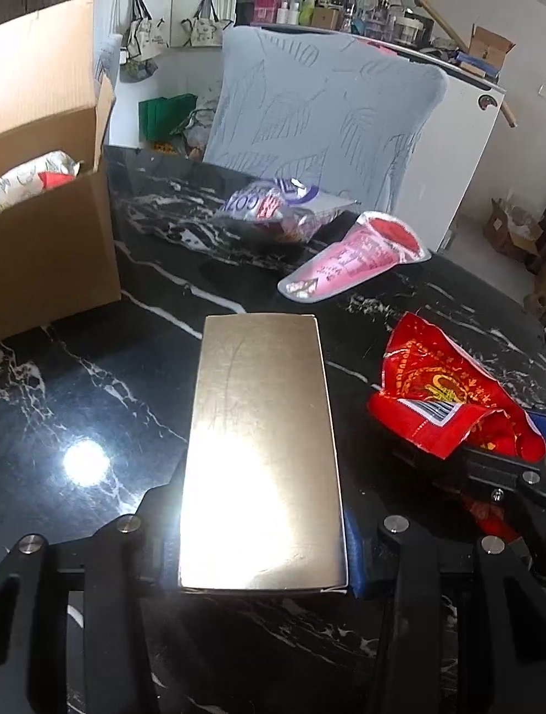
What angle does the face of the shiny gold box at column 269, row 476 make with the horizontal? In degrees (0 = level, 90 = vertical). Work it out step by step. Normal (right, down, forward): x=0.02, y=-0.63, z=-0.77
Up: x=0.13, y=-0.59, z=-0.80
Result: 7 degrees
